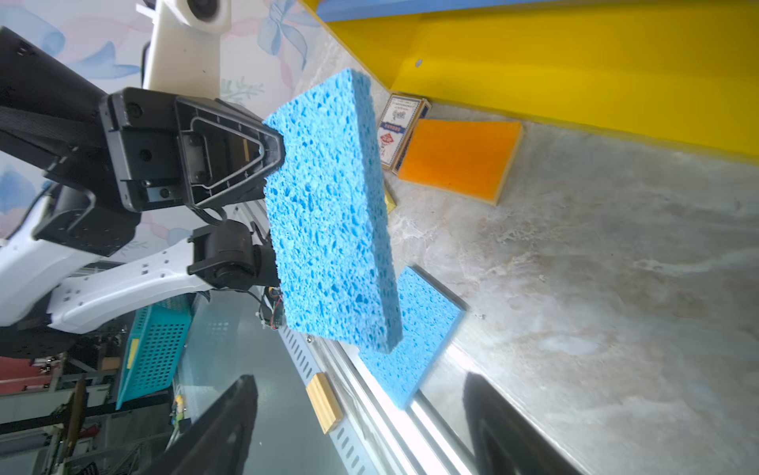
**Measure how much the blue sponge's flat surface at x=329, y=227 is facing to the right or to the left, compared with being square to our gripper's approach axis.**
To the left by 36°.

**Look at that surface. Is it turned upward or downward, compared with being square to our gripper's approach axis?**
Upward.

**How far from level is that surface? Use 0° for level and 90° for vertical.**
23°.

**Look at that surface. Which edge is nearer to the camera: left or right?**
The right edge.

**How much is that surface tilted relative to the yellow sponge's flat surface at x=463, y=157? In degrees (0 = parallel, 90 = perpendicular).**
21°.

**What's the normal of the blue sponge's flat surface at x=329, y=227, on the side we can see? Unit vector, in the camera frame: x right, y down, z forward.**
[-0.51, 0.18, -0.84]

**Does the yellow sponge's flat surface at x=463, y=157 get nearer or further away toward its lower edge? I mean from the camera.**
Nearer.

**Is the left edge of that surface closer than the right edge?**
No.

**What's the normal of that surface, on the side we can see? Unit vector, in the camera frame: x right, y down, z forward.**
[-0.61, -0.18, -0.77]

